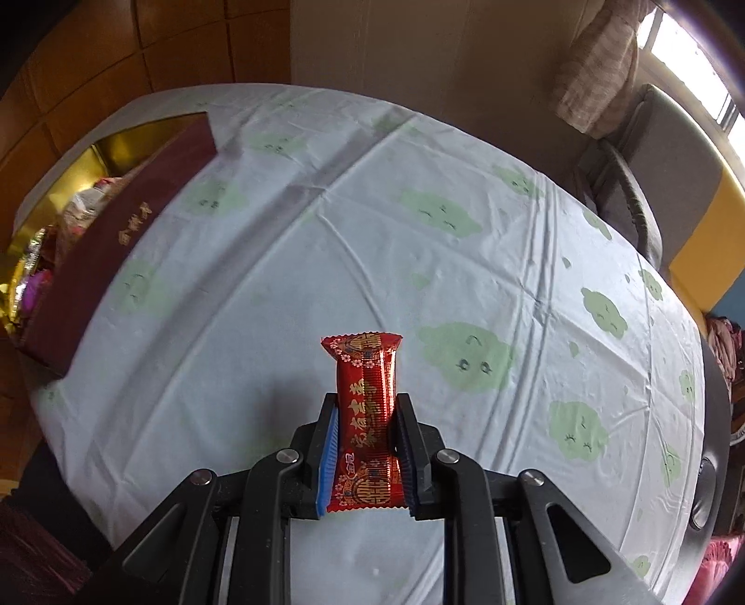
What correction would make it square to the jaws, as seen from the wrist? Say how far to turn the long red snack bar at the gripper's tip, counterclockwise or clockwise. turn it 1° clockwise
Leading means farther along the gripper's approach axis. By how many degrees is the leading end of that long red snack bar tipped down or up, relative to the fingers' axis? 57° up
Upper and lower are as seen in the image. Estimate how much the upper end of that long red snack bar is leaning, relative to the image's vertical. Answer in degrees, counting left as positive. 1
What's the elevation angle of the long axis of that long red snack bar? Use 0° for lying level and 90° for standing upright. 6°
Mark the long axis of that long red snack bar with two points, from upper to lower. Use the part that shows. (363, 332) and (366, 511)
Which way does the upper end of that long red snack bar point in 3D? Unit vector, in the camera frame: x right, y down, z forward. x=-0.02, y=-0.92, z=0.39
